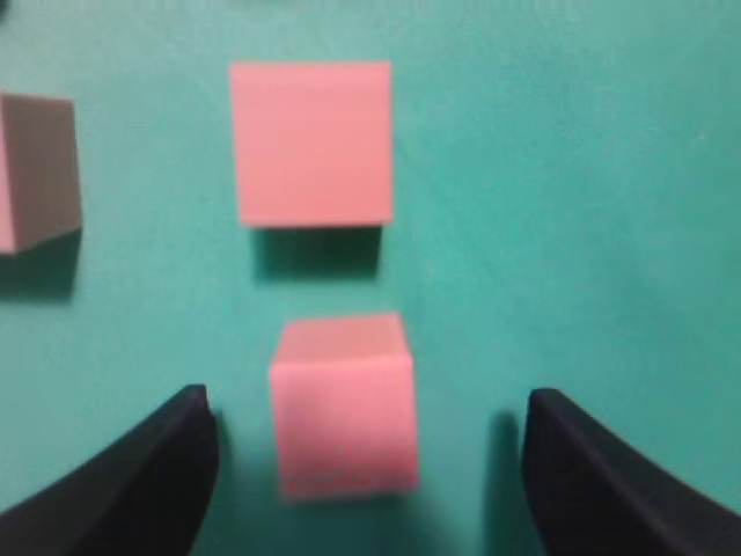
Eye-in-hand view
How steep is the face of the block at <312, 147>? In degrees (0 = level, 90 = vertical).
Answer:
3°
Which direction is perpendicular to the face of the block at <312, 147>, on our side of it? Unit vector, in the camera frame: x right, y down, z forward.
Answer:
x=0.03, y=0.30, z=-0.95
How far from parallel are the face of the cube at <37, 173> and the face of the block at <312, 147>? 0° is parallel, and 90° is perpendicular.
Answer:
90°
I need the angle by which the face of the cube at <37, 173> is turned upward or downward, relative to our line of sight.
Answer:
0°
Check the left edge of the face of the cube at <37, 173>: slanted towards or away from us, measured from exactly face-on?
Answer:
towards us
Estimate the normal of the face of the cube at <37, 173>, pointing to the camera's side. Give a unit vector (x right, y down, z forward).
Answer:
x=1.00, y=0.03, z=0.03
